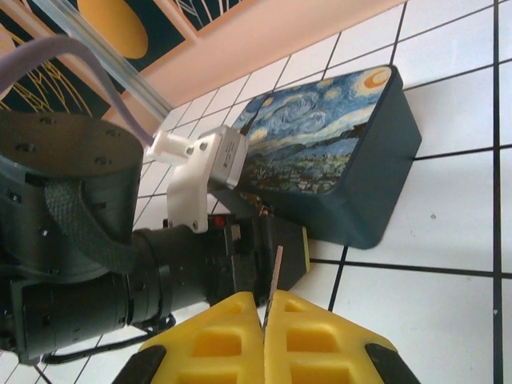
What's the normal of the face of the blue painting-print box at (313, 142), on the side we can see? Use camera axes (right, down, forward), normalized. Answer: x=-0.57, y=-0.60, z=-0.56
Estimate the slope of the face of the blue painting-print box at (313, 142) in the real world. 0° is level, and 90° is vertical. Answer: 1°.
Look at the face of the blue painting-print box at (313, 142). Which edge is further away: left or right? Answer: Left.
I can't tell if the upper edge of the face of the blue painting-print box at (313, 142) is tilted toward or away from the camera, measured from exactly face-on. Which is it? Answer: Away.
